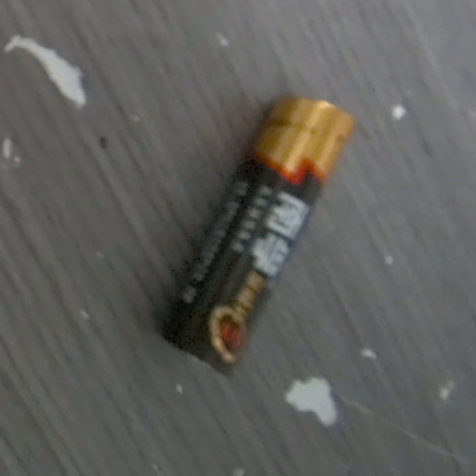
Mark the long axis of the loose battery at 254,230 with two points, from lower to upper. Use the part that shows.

192,355 and 319,98

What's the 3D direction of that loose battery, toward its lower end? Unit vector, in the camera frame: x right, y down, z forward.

(-0.42, 0.90, -0.15)

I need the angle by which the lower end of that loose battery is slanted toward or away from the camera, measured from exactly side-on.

toward by 10°

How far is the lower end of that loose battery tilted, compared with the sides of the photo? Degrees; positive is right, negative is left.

-26

